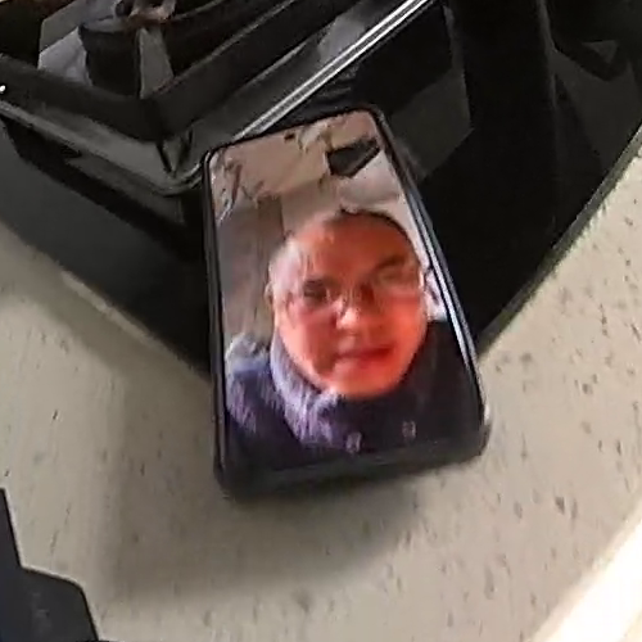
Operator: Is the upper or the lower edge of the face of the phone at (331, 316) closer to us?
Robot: lower
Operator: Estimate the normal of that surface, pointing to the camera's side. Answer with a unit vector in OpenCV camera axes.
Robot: [-0.14, -0.65, -0.75]
